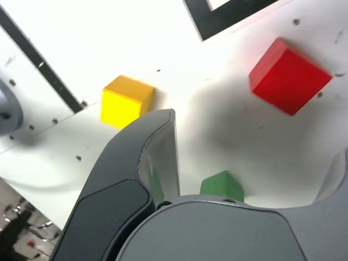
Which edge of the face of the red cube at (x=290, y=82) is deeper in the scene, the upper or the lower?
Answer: lower
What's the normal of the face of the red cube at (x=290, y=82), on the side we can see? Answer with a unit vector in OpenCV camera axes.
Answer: [-0.23, 0.52, -0.82]
